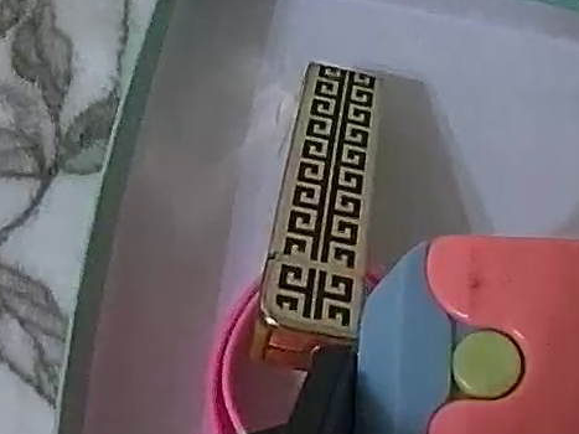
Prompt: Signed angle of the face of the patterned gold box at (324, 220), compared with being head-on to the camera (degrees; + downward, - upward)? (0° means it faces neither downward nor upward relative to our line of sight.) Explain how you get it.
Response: Normal (right, down, forward): x=0.15, y=-0.62, z=-0.77
Result: -39

